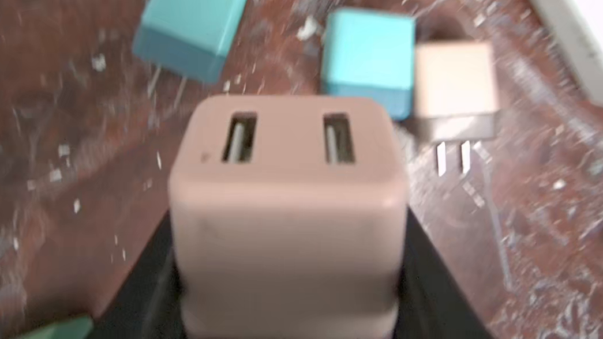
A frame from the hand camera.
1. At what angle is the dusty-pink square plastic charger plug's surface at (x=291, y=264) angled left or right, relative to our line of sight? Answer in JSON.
{"direction": "left", "degrees": 3}
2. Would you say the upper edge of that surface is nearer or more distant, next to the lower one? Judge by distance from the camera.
nearer
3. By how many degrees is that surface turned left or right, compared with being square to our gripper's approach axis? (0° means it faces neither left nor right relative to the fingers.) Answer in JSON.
{"direction": "left", "degrees": 2}
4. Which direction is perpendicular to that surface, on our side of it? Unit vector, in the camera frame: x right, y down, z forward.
(-0.01, 0.65, -0.76)
